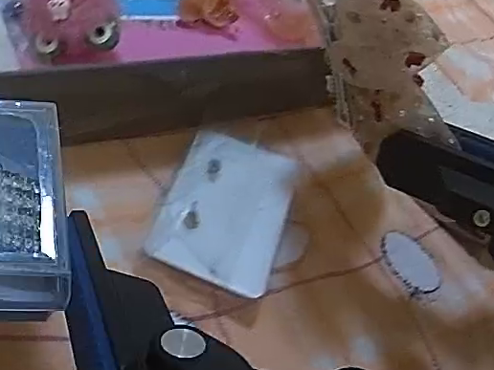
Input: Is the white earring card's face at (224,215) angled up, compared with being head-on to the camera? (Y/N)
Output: Y
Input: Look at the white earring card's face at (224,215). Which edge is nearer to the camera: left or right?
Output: The left edge.
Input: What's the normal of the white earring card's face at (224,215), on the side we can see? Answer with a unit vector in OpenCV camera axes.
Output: [0.34, -0.63, -0.70]
